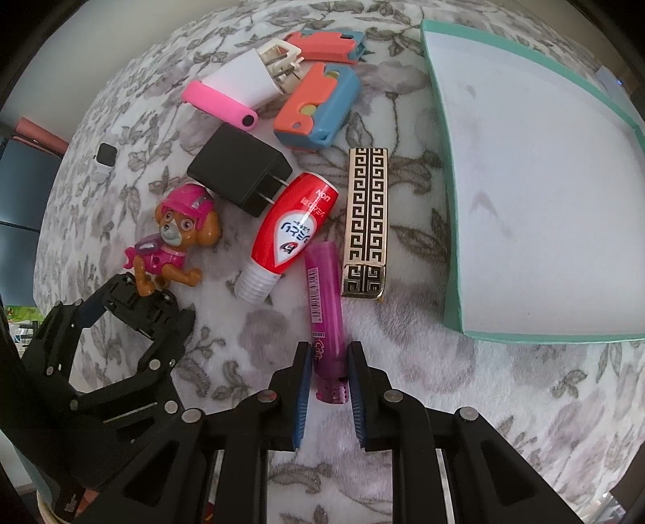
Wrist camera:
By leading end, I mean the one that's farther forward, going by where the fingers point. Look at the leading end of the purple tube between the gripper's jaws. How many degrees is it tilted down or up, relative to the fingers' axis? 74 deg up
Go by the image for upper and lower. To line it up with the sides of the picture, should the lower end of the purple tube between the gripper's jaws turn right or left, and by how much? turn it 6 deg left
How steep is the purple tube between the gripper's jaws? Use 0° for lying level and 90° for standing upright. 4 deg
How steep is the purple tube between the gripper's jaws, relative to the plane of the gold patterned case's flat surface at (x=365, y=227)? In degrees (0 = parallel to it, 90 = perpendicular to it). 4 deg
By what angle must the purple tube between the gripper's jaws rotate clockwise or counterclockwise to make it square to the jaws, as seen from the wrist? turn it 7 deg clockwise
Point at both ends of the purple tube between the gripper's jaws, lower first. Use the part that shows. (x=335, y=404) and (x=317, y=242)
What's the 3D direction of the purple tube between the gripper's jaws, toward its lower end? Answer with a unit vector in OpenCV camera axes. x=0.11, y=0.99, z=-0.12
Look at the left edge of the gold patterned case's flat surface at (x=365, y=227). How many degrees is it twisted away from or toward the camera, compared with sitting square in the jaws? 10 deg away from the camera
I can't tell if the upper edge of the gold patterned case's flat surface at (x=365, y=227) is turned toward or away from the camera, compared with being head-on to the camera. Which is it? away from the camera
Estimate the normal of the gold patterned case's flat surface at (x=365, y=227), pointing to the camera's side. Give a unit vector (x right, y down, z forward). x=-0.19, y=-0.16, z=-0.97
